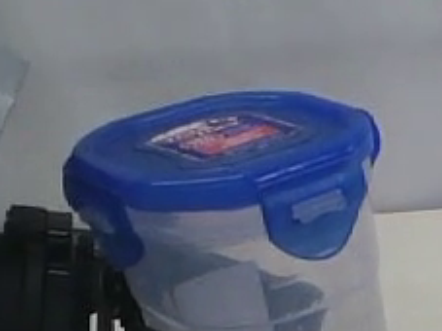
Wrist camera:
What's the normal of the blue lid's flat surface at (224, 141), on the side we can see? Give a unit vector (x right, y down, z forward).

(-0.19, -0.93, -0.32)

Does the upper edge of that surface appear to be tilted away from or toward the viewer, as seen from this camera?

away

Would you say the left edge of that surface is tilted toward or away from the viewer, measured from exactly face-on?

away

